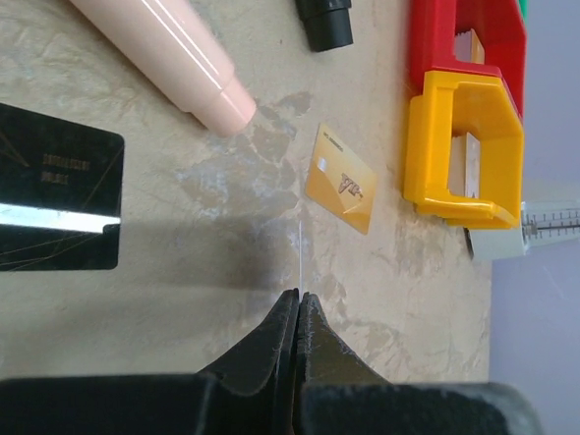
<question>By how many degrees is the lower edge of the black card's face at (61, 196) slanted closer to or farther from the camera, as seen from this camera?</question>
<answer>4 deg closer</answer>
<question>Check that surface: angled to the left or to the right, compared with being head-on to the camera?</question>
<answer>Right</answer>
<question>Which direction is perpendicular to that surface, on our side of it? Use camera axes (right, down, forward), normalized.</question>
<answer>(0.76, -0.02, -0.65)</answer>
